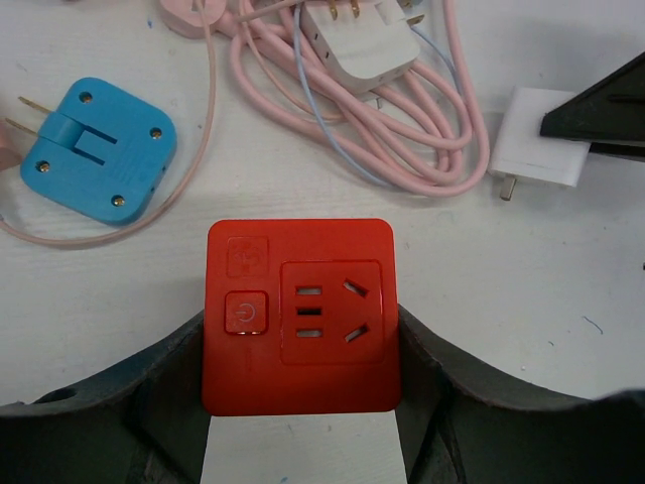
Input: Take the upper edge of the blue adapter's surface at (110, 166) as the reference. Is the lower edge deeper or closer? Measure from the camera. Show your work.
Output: Normal (right, down, forward): x=0.30, y=-0.10, z=-0.95
Result: closer
